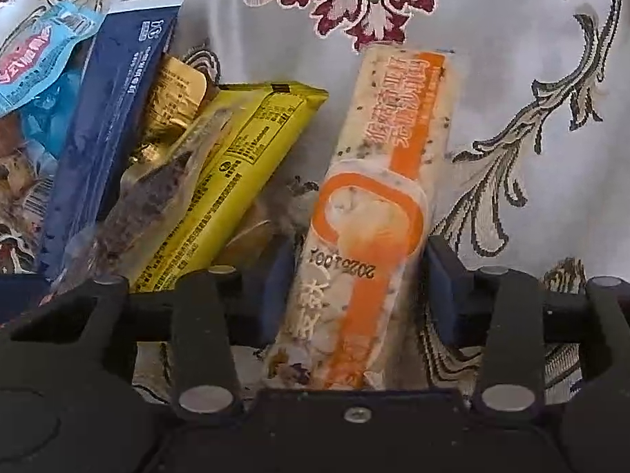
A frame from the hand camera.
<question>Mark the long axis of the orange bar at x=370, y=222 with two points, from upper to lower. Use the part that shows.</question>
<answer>x=414, y=45 and x=323, y=396</answer>
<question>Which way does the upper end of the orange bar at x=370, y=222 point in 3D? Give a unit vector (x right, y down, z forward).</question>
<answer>x=0.28, y=-0.92, z=0.28</answer>
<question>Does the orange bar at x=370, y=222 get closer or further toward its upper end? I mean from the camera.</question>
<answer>further</answer>
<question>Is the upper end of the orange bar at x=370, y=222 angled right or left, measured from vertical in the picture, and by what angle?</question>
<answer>15° right</answer>
